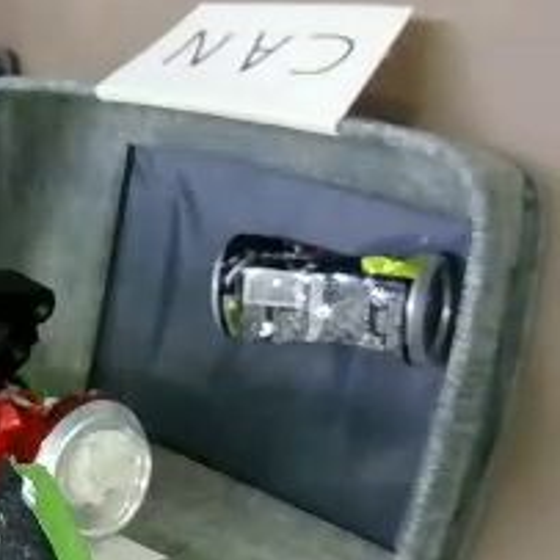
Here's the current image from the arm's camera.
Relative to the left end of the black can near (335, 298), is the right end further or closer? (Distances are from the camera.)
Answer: closer
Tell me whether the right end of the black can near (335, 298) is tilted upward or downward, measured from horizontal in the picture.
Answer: down
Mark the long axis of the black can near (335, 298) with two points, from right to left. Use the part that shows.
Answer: (457, 317) and (212, 280)
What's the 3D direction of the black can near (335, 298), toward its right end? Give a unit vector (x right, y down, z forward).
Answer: x=0.87, y=0.12, z=-0.47
